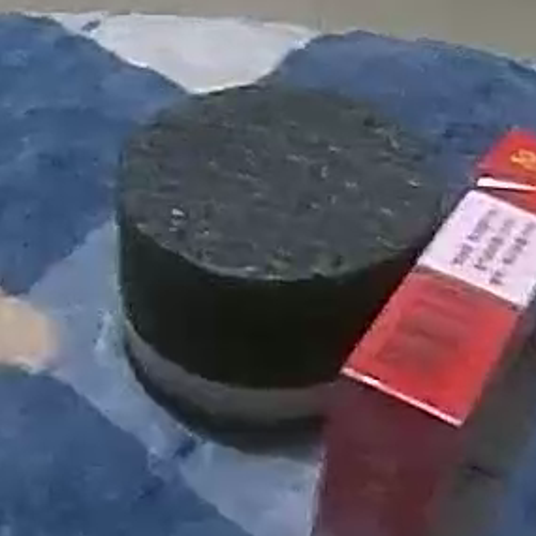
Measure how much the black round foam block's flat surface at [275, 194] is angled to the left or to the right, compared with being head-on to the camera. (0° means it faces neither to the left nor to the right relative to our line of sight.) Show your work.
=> Normal (right, down, forward): (0.06, -0.72, -0.69)
Result: right by 6°
